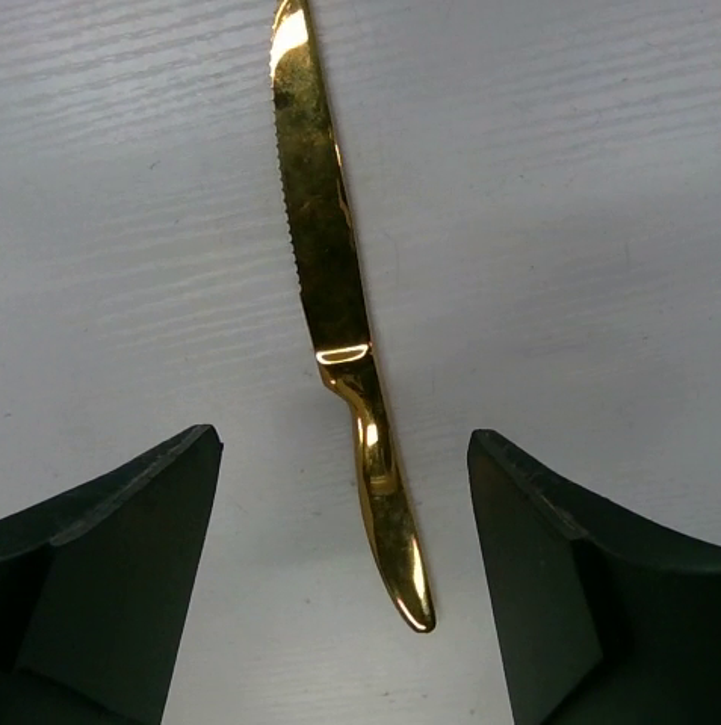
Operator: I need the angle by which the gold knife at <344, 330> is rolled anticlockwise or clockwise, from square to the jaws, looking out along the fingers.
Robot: 14 deg anticlockwise
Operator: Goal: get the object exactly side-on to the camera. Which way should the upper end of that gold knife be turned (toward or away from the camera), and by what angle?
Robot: turn it 19 deg away from the camera
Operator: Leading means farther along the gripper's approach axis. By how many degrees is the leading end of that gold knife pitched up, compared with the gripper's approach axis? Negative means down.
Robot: 59
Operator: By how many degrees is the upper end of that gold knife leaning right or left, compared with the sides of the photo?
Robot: 13 deg left
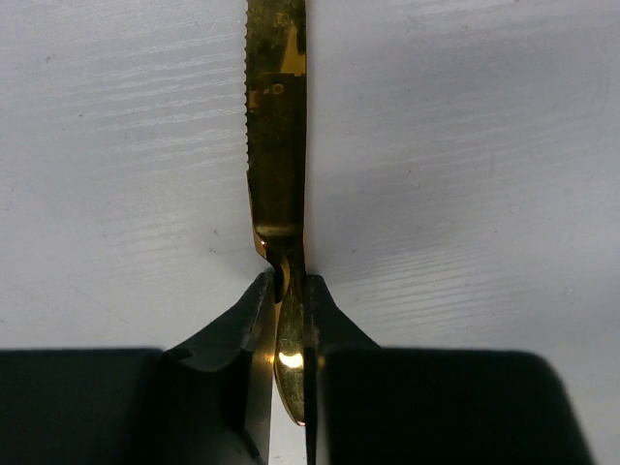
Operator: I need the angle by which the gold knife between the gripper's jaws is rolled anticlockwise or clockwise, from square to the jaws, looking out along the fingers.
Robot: 2 deg anticlockwise
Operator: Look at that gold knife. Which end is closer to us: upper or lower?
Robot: upper
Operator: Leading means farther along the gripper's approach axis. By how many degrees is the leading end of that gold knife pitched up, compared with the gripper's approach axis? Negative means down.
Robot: 67
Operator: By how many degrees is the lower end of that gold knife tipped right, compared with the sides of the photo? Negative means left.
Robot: 3
